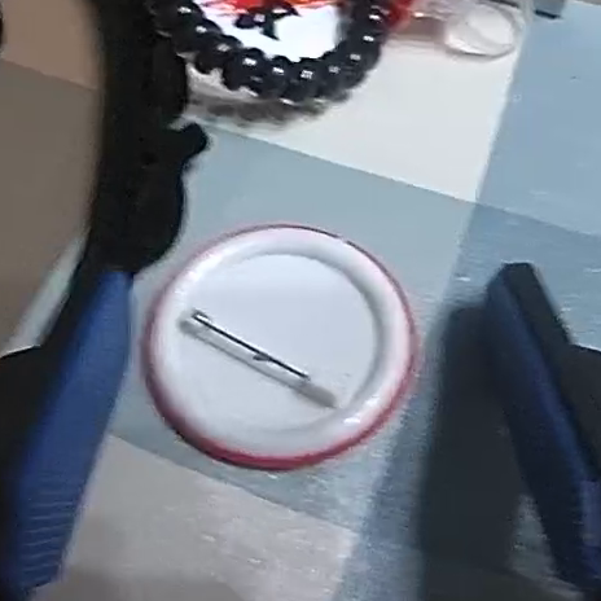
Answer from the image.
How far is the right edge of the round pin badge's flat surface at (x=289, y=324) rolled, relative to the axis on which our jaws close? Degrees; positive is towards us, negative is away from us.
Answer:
1
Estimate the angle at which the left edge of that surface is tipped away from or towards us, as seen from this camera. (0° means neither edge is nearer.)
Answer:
2° away
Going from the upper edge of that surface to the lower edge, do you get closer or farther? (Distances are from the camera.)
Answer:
closer
